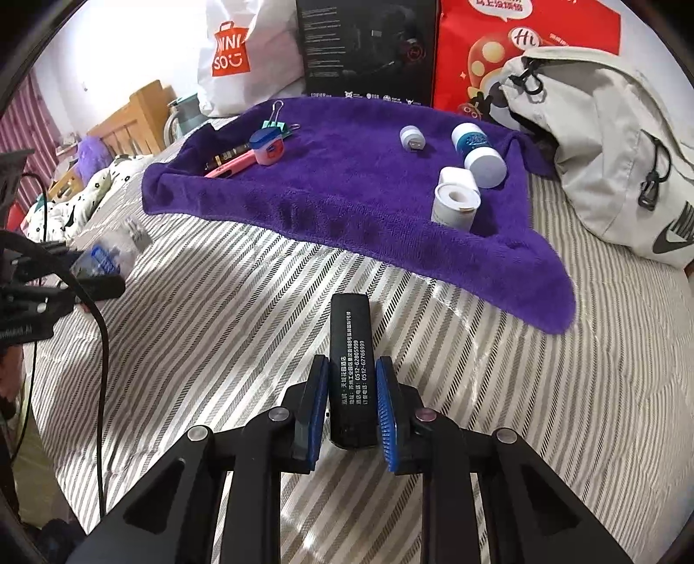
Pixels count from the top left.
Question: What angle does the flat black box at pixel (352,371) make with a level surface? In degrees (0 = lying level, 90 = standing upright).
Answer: 2°

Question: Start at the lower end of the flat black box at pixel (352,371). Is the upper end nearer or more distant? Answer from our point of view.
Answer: more distant

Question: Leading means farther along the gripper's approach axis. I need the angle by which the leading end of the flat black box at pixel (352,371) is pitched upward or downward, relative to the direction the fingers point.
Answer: up by 41°

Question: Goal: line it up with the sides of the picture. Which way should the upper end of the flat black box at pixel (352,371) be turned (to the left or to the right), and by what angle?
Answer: turn it right by 3°

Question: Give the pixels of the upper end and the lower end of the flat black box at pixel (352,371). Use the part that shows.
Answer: (348,292) and (355,449)

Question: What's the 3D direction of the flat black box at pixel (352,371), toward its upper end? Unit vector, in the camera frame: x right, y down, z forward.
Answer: (-0.03, -0.80, 0.60)

